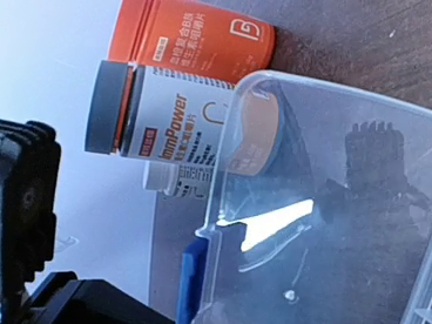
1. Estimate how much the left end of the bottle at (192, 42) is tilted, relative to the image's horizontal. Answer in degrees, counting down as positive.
-5
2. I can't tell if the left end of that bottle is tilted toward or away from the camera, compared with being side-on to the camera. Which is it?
toward the camera
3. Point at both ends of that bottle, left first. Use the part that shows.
(110, 37) and (272, 52)
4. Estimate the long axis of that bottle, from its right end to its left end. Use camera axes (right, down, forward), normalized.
x=-0.97, y=-0.05, z=-0.23
